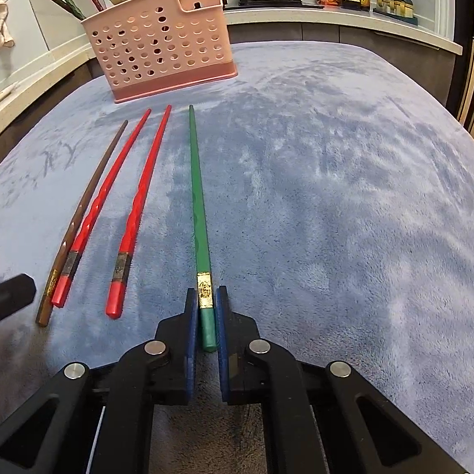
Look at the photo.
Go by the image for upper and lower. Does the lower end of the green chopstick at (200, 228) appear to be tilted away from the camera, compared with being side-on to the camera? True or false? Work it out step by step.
Ends: lower (210, 352); upper (191, 104)
Axis, upper to lower (right, down, forward): (0.15, 0.78, -0.60)
Result: false

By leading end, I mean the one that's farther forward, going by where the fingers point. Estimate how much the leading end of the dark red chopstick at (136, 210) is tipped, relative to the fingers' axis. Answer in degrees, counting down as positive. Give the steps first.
Ends: upper (170, 105); lower (112, 318)
Axis, lower to upper (right, down, forward): (-0.04, -0.80, 0.60)
Fingers: (-0.11, -0.27, 0.96)
Result: -38

